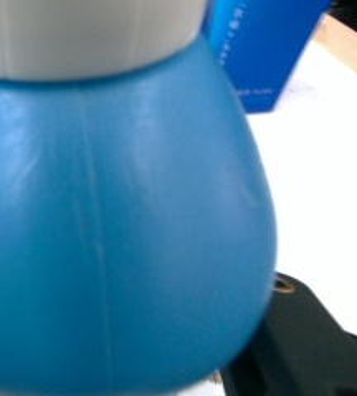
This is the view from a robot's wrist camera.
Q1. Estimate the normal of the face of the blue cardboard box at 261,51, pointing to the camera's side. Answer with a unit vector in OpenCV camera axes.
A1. [0.26, 0.74, -0.62]

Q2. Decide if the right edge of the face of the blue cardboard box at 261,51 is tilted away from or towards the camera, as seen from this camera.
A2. away from the camera

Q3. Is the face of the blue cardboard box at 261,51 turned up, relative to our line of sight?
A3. no

